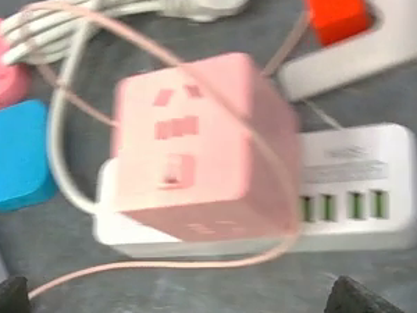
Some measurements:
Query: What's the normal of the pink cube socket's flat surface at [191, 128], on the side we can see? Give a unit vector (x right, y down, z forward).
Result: (-0.42, -0.34, -0.84)
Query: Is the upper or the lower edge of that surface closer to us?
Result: The lower edge
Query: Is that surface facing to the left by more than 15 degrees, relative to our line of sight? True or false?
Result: True
